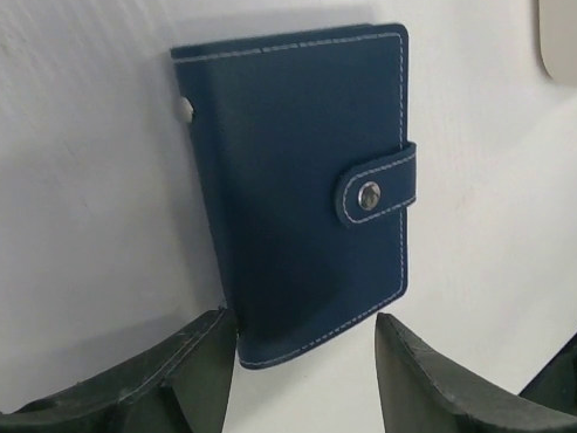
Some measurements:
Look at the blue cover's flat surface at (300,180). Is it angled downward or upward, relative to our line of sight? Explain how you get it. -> Normal (right, down, forward): (0.50, 0.28, -0.82)
Result: Downward.
